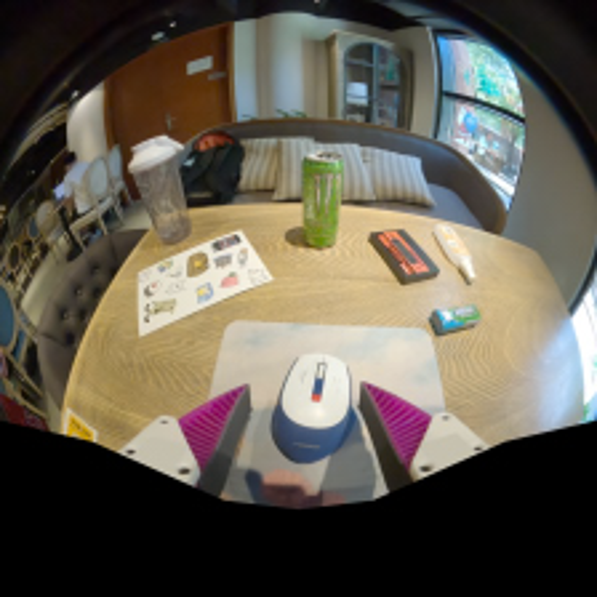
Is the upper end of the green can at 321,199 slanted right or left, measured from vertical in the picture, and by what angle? Right by 2 deg
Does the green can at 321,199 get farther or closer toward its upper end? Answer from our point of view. Closer
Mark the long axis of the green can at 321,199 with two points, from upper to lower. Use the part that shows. 323,152 and 320,246
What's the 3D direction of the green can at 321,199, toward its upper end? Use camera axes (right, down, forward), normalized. (-0.03, -0.64, -0.77)
